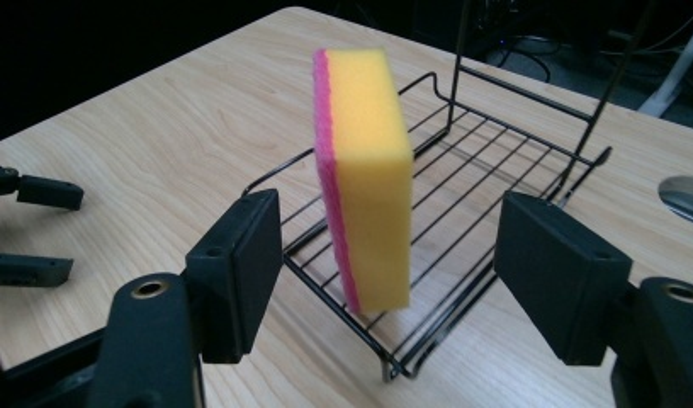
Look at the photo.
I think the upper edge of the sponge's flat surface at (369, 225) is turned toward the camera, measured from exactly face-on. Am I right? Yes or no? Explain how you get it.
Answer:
Normal (right, down, forward): [0.01, 0.76, -0.66]
Result: yes
